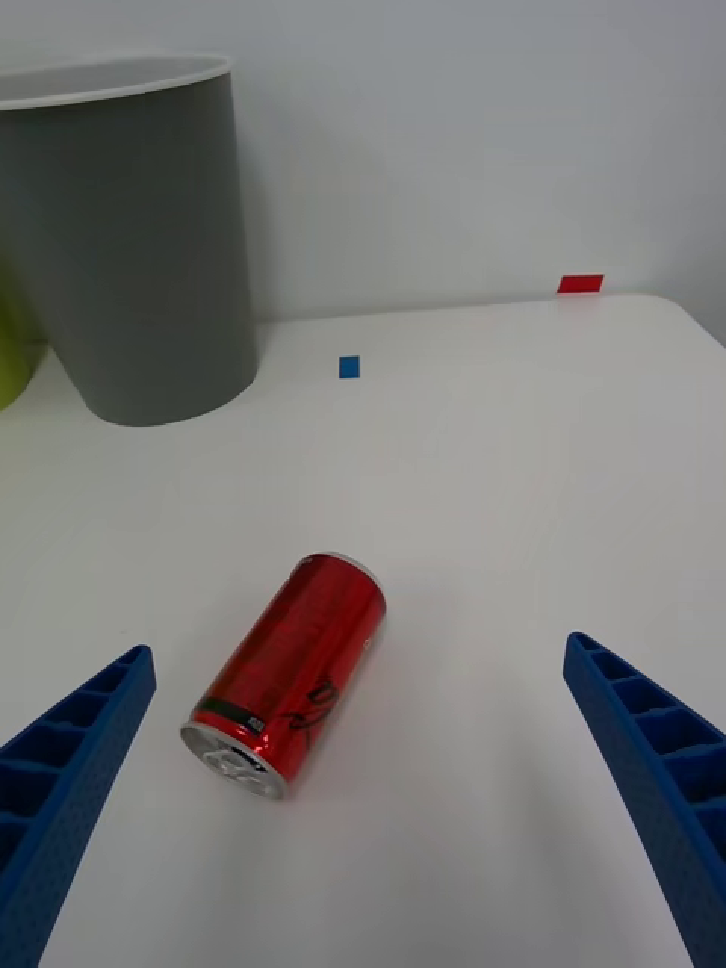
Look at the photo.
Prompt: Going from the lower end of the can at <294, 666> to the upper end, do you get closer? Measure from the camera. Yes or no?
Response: no

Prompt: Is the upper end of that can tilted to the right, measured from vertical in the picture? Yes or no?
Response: yes

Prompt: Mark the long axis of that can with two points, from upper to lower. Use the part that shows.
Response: <356, 564> and <226, 779>

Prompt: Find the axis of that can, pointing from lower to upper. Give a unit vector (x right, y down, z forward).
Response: x=0.42, y=-0.61, z=0.67

